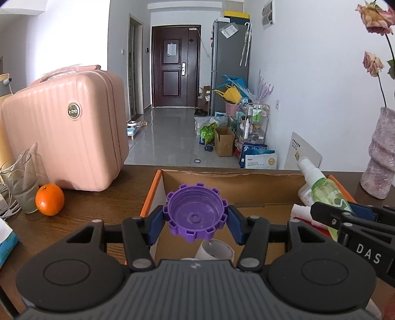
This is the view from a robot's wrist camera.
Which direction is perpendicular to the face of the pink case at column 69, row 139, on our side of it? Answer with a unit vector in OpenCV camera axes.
(0.05, 0.49, -0.87)
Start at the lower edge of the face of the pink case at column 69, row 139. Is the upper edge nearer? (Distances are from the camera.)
Yes
